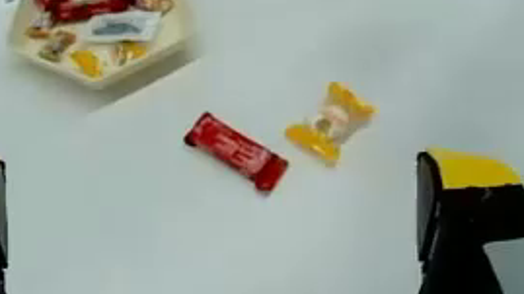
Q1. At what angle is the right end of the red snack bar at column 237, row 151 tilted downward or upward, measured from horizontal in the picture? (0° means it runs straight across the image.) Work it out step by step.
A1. Ends: right column 279, row 178; left column 195, row 122
Result: 33 degrees downward

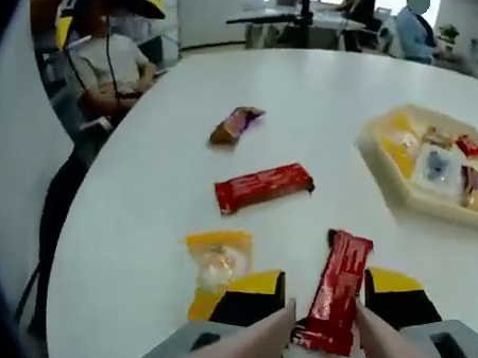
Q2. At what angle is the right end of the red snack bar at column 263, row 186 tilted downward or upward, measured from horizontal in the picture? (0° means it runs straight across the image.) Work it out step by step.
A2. Ends: right column 310, row 173; left column 217, row 199
Result: 15 degrees upward

